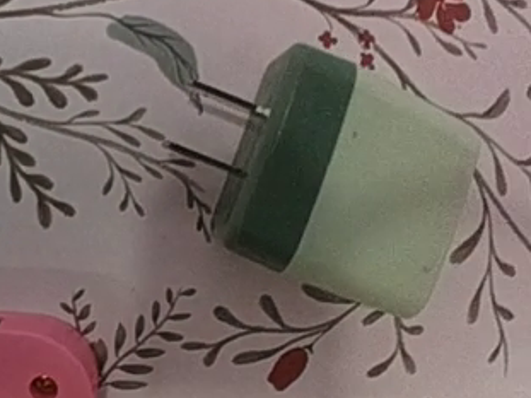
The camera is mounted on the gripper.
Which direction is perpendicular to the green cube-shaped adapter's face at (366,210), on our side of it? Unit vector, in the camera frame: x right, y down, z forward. x=0.25, y=0.12, z=-0.96
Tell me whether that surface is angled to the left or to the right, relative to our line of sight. To the right
